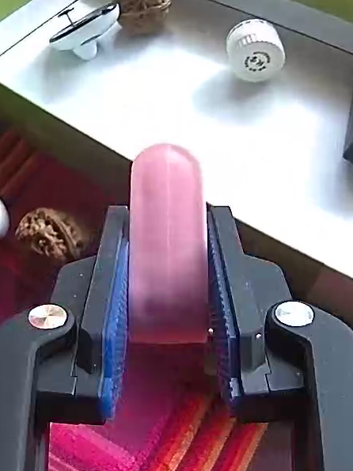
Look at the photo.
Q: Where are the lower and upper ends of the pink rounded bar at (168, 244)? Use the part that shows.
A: (171, 343) and (166, 144)
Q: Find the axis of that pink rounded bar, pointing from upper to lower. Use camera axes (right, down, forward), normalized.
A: (0.03, 0.99, -0.12)
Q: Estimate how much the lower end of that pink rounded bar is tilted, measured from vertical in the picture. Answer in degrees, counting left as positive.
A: -1
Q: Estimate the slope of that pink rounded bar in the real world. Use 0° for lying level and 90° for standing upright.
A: 23 degrees
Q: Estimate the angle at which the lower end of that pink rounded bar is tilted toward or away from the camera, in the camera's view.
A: 6 degrees toward the camera
